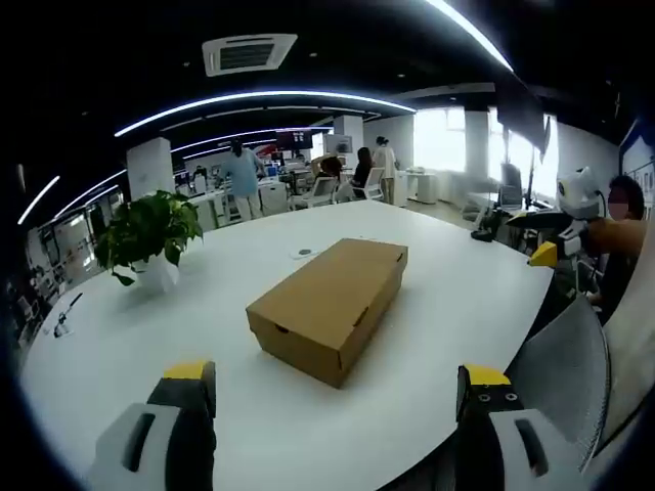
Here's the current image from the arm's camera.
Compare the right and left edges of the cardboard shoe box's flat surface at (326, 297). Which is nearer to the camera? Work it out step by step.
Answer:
Normal (right, down, forward): (-0.08, -0.92, -0.38)
Result: Right.
